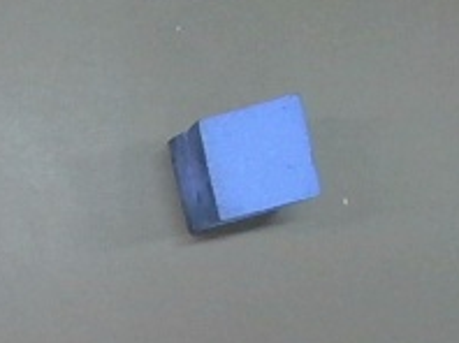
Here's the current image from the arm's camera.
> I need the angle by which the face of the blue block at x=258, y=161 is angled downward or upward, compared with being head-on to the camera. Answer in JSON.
{"direction": "up", "degrees": 8}
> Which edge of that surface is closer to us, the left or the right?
The left edge.
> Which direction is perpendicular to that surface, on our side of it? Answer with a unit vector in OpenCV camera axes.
x=0.31, y=-0.12, z=-0.94
